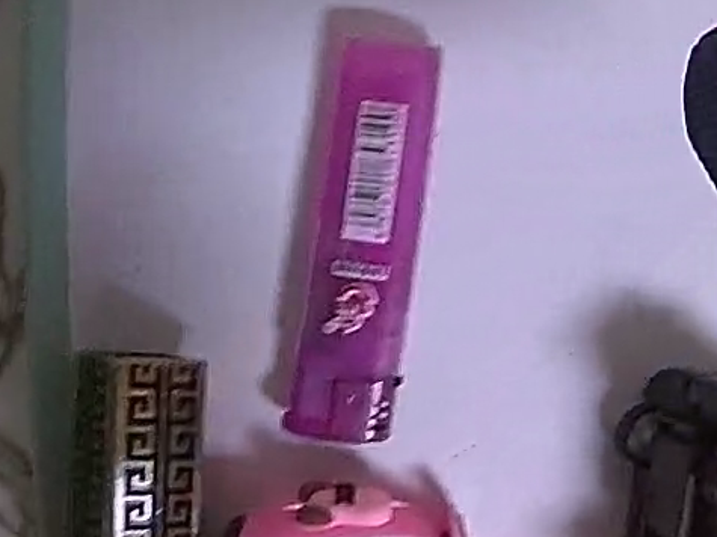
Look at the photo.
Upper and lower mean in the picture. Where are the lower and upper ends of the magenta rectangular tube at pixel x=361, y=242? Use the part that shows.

x=334, y=442 and x=384, y=39

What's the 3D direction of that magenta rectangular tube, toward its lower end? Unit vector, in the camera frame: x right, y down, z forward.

x=-0.11, y=0.98, z=0.17

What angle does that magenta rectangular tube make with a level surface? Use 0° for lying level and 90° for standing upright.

0 degrees

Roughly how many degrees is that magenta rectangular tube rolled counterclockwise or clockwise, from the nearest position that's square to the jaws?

8 degrees CW

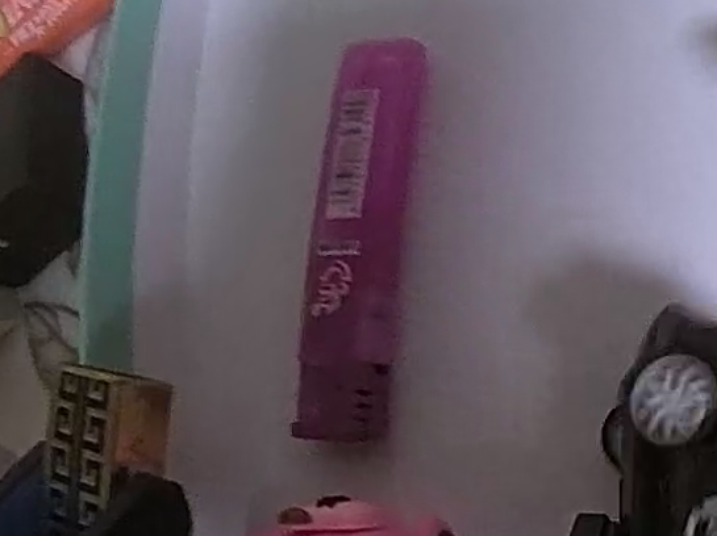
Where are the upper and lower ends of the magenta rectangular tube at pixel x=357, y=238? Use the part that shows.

x=387, y=36 and x=342, y=442

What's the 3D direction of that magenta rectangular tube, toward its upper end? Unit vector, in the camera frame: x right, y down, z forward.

x=0.10, y=-0.98, z=0.16

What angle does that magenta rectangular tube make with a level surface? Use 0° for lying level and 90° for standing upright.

1 degree

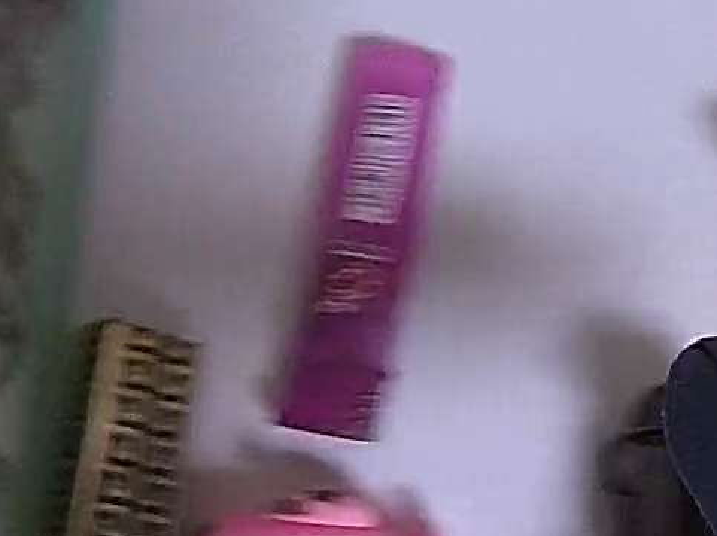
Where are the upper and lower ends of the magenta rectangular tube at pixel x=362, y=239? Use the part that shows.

x=404, y=41 and x=317, y=436

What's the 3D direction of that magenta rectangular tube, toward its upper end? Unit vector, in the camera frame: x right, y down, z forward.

x=0.21, y=-0.96, z=0.18

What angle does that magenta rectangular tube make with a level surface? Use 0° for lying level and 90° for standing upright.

1 degree

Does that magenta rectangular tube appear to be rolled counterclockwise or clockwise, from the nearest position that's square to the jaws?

CW

